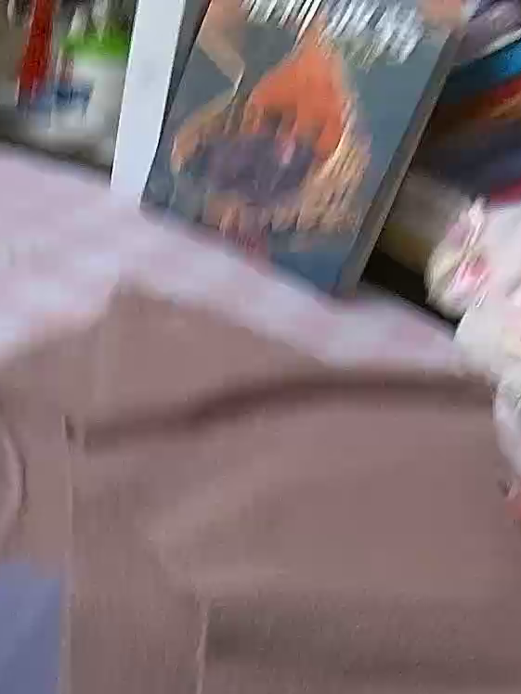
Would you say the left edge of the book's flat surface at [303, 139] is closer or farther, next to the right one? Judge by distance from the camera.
farther
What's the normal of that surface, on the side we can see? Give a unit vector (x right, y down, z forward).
[-0.51, 0.13, -0.85]
